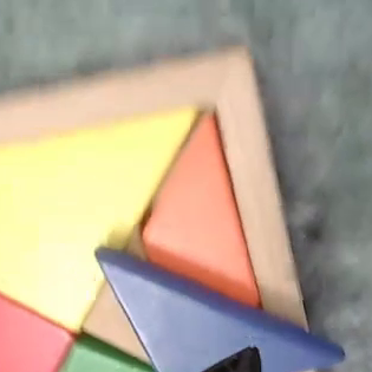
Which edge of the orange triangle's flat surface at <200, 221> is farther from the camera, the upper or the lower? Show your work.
Normal (right, down, forward): x=-0.20, y=0.23, z=-0.95
Result: Lower.
